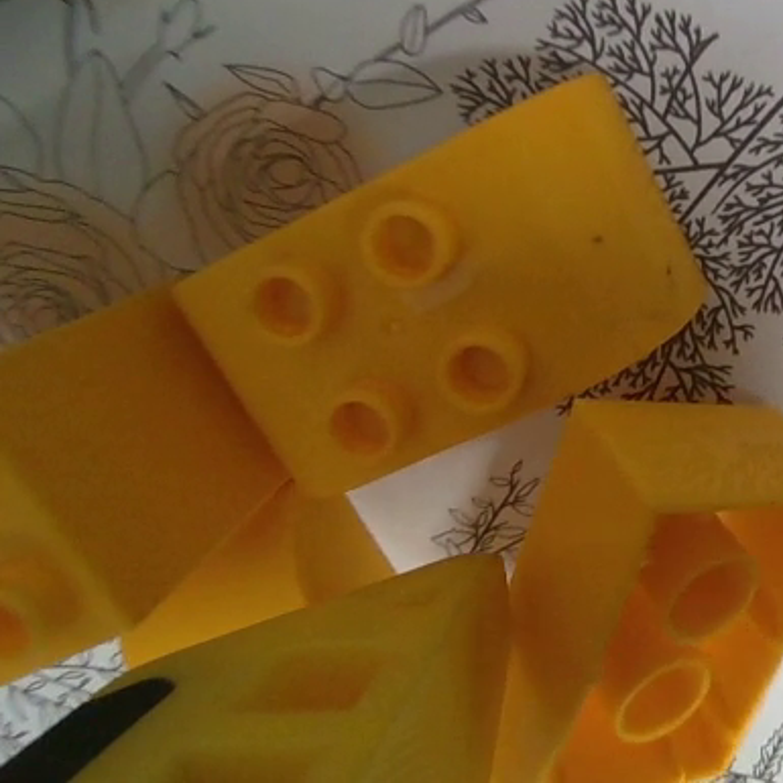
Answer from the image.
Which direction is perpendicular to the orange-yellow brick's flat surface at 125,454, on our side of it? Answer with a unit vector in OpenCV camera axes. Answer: [0.76, -0.34, -0.55]
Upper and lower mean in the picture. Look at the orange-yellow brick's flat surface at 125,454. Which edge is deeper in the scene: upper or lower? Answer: Upper
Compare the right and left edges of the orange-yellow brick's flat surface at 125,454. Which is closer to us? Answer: Left
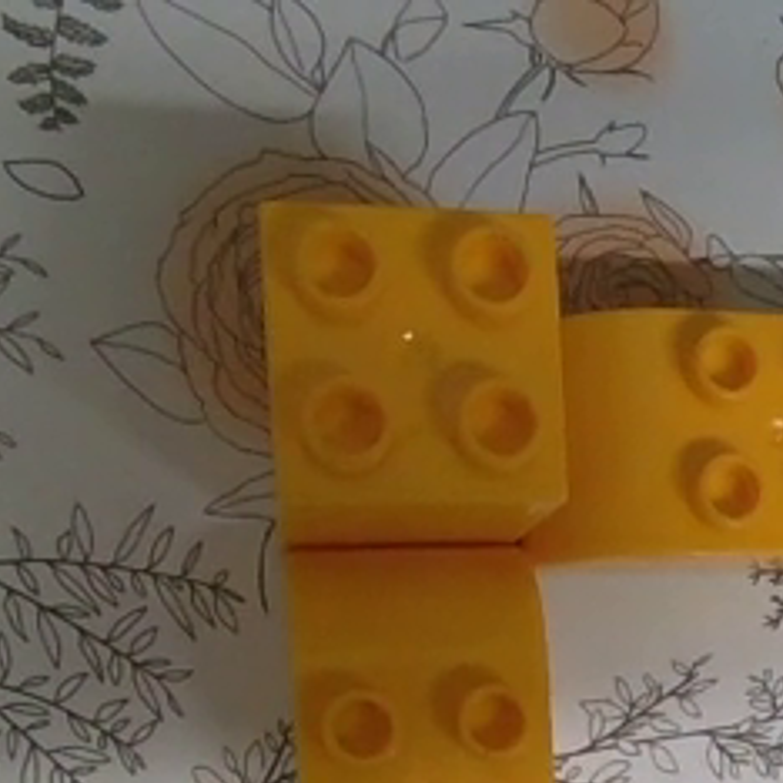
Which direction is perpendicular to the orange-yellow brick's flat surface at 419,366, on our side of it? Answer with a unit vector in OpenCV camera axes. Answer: [0.10, -0.20, -0.97]
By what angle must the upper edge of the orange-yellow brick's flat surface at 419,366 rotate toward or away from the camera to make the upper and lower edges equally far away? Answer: Turn it 13 degrees toward the camera
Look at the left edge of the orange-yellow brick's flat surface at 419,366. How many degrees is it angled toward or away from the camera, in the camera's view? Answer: 7 degrees toward
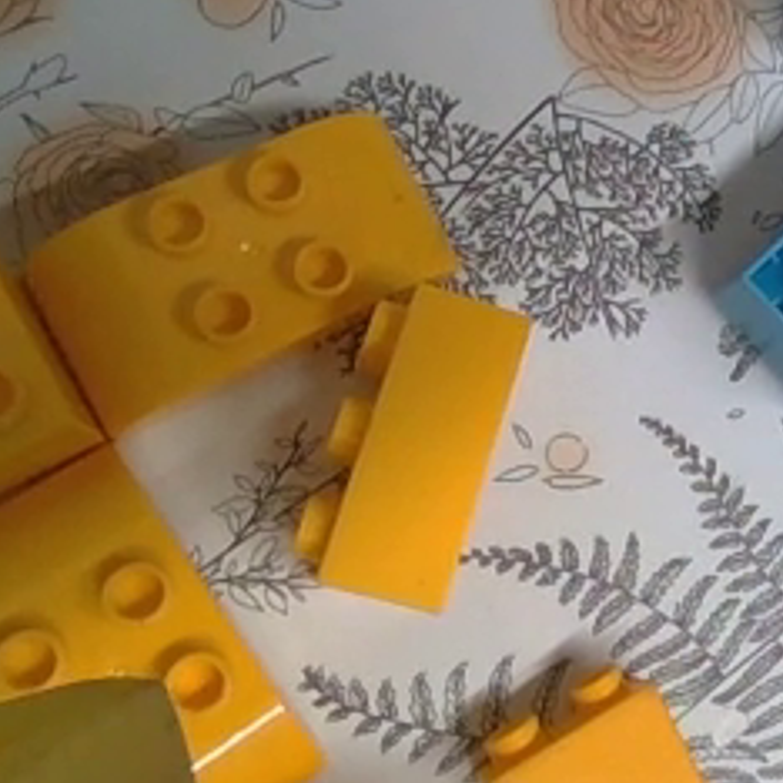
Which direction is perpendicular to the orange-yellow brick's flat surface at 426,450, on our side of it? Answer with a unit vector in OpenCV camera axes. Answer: [0.07, -0.11, -0.99]
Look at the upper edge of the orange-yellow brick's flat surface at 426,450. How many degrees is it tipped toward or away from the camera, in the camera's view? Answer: 4 degrees away
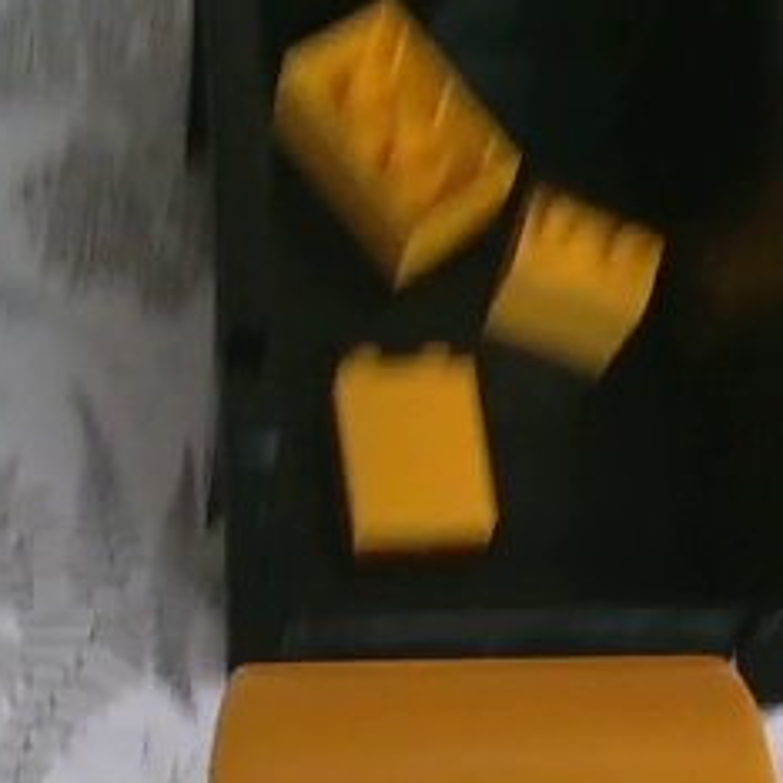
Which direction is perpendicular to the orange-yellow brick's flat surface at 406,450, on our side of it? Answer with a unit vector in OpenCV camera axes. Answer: [0.17, -0.42, -0.89]
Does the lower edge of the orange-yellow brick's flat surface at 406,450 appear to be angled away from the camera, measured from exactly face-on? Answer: No
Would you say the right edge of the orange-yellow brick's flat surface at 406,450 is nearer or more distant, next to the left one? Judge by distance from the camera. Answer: More distant
